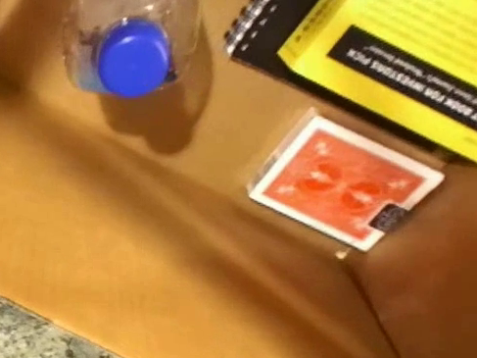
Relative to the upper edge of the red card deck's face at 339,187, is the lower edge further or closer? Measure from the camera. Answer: further
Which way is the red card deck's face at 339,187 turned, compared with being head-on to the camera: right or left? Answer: right
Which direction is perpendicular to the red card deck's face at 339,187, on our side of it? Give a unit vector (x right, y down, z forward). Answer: [0.12, 0.44, -0.89]
